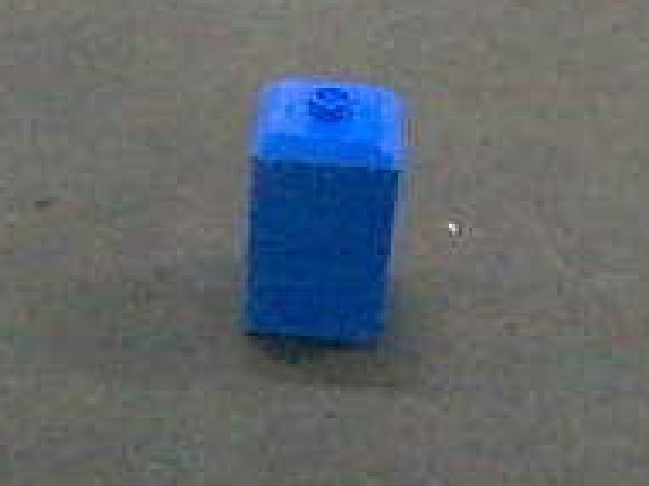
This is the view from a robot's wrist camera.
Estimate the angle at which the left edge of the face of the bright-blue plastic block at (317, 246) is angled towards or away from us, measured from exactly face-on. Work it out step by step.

Normal (right, down, forward): [-0.04, 0.56, -0.83]
Result: 3 deg away.

